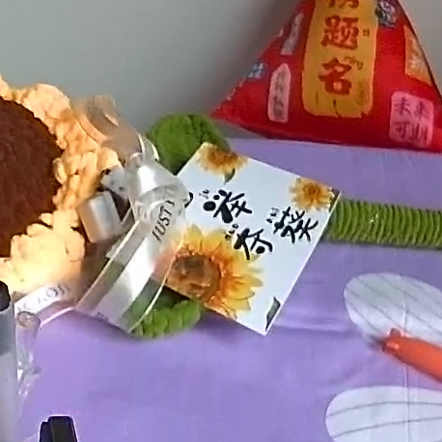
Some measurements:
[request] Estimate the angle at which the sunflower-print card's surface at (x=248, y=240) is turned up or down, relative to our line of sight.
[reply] up by 43 degrees
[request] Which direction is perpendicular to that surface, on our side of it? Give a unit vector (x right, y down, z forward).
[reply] (0.06, -0.70, -0.71)
